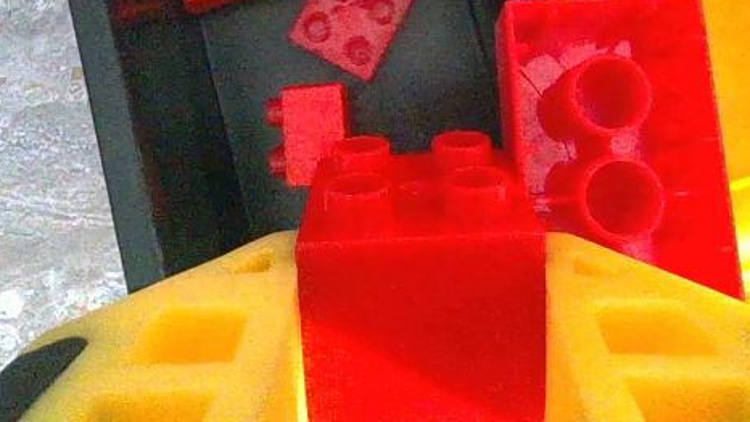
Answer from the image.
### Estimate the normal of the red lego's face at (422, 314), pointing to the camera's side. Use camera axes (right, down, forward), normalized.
[-0.03, 0.41, -0.91]

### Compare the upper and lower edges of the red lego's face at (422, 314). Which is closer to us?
Upper.

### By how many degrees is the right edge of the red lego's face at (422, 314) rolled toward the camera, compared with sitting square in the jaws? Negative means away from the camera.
-2

